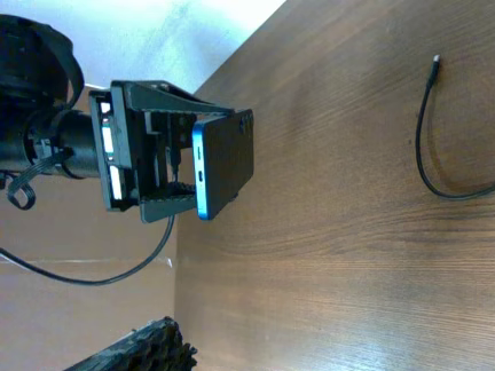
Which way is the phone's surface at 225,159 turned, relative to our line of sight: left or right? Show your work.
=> Normal (right, down, forward): (0.94, 0.01, -0.35)
Result: Right
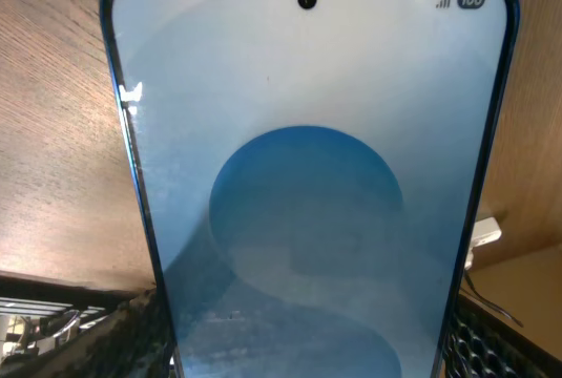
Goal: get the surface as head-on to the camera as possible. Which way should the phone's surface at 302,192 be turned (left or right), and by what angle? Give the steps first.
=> Normal (right, down, forward): (-0.08, 0.35, -0.93)
Result: Turn it 1 degree right
